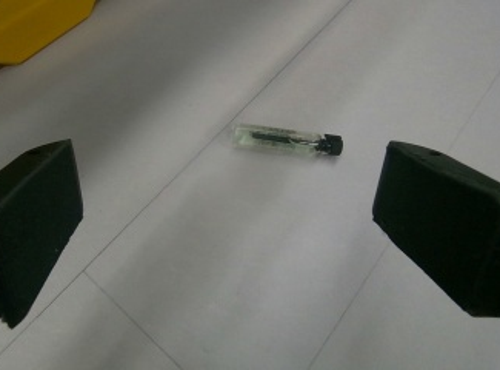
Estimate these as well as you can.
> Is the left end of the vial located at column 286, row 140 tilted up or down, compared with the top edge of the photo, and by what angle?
7° up
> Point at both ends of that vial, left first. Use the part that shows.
column 233, row 134 and column 342, row 147
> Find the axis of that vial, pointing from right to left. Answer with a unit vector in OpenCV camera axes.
(-0.99, -0.13, -0.06)
